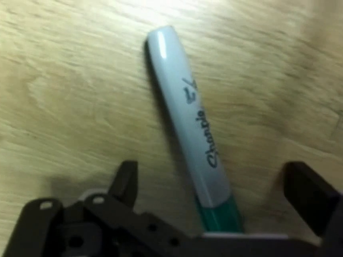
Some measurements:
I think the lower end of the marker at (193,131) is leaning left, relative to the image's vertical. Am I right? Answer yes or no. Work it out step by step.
Ends: lower (228,235); upper (158,28)
Result: no
